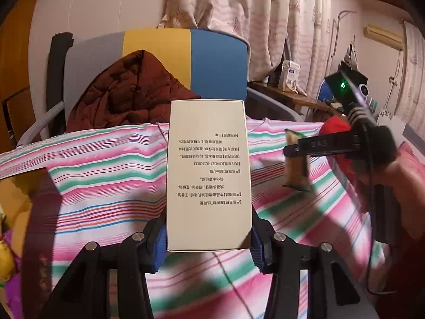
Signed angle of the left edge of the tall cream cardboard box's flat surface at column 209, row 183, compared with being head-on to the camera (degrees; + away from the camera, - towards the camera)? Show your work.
Normal (right, down, forward): x=0.05, y=-0.30, z=-0.95
Result: -2
